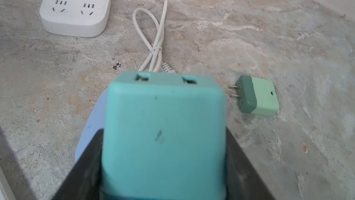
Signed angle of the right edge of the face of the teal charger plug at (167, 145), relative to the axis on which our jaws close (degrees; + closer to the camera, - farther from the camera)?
1

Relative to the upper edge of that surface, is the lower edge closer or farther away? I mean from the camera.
farther away

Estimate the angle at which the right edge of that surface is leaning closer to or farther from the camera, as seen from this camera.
2 deg farther

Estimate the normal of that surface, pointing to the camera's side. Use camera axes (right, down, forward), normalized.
[0.07, 0.22, -0.97]

